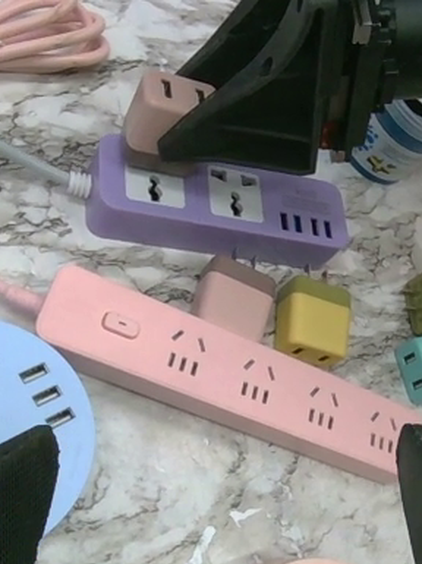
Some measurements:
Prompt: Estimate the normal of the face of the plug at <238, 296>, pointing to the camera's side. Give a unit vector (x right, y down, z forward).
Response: [0.37, -0.36, -0.85]

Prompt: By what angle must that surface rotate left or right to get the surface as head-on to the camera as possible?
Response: turn it 26 degrees left

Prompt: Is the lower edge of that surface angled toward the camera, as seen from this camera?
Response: yep

